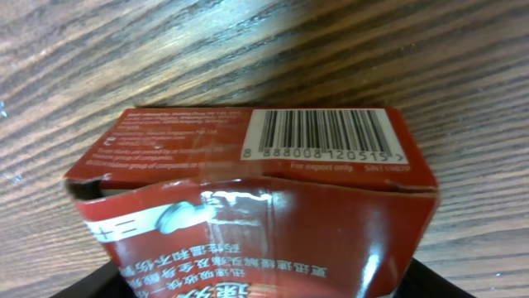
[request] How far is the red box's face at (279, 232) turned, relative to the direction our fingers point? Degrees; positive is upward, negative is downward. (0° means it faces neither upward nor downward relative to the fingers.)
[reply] -4
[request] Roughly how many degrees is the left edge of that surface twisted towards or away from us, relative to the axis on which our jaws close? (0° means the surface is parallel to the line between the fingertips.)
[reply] 5° away
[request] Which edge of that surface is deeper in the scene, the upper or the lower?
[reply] lower
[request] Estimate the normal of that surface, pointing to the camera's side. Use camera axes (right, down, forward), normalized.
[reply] x=-0.08, y=0.48, z=-0.88
